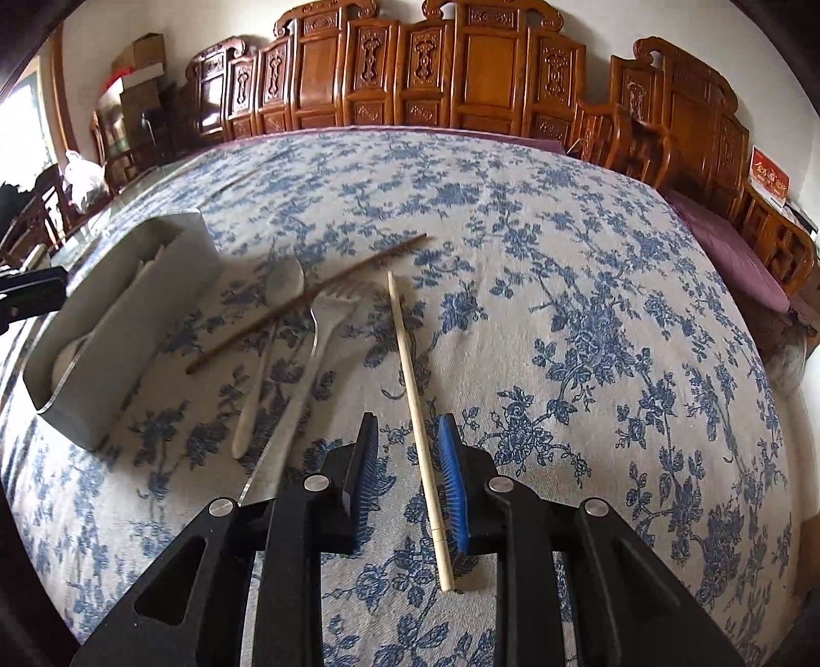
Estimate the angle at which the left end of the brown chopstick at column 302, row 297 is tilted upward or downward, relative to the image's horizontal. down by 30 degrees
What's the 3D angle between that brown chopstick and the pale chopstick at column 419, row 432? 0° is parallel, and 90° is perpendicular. 58 degrees
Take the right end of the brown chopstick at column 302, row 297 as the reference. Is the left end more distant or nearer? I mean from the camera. nearer
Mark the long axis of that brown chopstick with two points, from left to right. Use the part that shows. column 185, row 371 and column 426, row 233
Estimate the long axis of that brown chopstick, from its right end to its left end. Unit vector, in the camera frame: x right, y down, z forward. (-0.75, 0.50, -0.43)
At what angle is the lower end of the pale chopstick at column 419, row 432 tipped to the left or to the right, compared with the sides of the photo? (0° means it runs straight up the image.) right by 11 degrees
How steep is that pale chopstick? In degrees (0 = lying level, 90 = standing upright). 0 degrees
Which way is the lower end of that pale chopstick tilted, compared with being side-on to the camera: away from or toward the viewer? toward
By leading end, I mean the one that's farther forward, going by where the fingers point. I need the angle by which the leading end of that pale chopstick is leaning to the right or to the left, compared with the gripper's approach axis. left by 11 degrees
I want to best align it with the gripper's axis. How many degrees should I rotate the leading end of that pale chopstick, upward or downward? turn it down by 36 degrees
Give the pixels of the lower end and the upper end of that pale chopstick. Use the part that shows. column 449, row 591 and column 389, row 271
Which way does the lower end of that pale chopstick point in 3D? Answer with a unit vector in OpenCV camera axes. (0.16, 0.75, -0.65)
